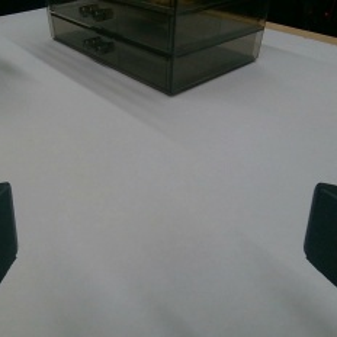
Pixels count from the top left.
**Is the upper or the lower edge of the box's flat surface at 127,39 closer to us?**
The upper edge.

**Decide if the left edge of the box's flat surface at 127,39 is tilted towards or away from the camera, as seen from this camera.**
Away from the camera.

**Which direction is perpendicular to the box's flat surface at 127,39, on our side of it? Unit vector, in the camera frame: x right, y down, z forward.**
(-0.73, 0.38, -0.57)

